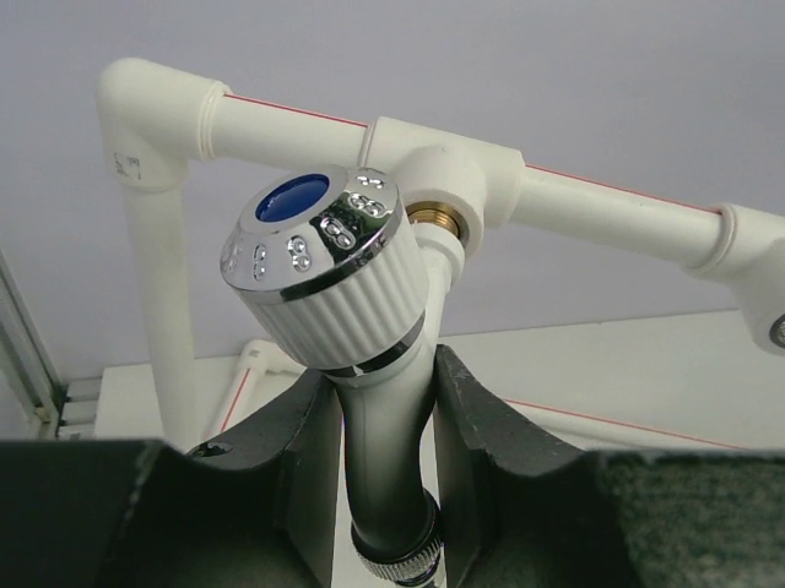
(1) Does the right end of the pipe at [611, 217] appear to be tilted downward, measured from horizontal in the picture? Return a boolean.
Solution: True
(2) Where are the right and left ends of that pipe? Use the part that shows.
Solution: [717, 245] and [517, 192]
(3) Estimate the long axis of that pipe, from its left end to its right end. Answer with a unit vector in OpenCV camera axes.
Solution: x=0.97, y=0.25, z=0.00
